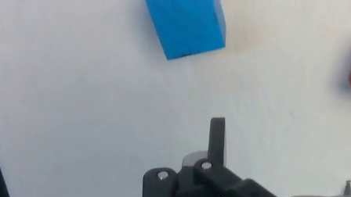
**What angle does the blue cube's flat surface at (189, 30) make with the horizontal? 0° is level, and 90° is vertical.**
1 degree.

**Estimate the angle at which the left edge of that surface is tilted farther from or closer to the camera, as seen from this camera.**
7 degrees farther.

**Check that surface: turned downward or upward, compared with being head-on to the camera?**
Down.

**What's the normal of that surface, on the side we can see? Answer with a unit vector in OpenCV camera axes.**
x=-0.13, y=0.49, z=-0.86

